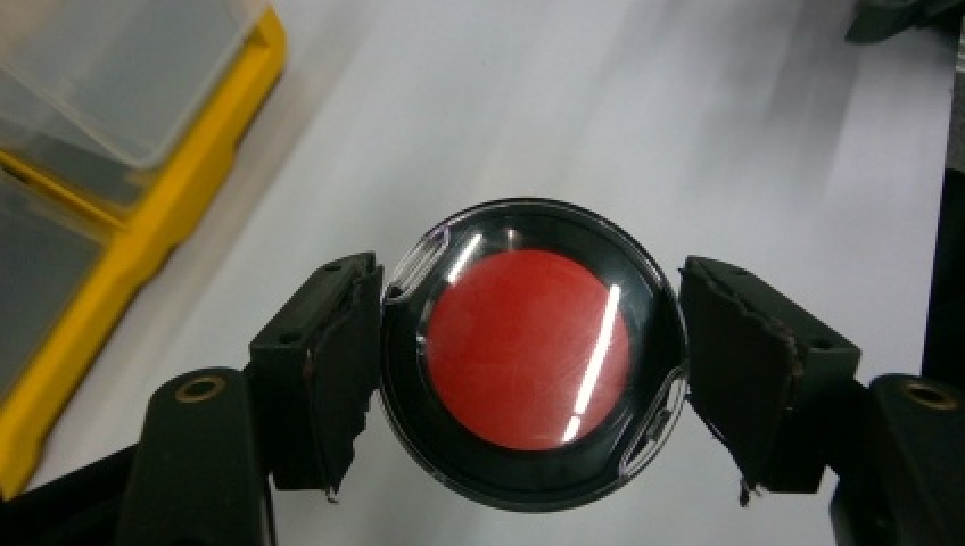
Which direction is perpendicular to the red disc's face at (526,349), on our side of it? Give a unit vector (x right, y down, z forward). [0.00, -0.34, -0.94]
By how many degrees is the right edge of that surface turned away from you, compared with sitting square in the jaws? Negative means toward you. 0
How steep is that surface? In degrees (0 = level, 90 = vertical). 2 degrees.
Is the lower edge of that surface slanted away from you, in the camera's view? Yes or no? No.
